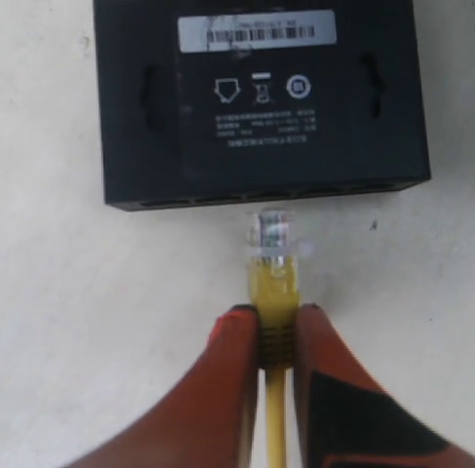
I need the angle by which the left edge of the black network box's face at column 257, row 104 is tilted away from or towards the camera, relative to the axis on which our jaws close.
towards by 3°
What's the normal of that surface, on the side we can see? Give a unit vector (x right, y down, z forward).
x=-0.02, y=-0.01, z=-1.00
